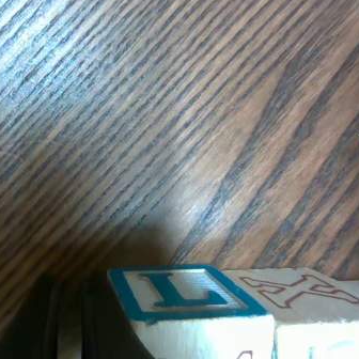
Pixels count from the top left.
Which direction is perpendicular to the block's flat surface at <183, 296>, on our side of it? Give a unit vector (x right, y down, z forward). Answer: [0.05, -0.99, -0.16]
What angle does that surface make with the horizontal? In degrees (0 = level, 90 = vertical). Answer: 86 degrees
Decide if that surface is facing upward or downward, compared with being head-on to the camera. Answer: up
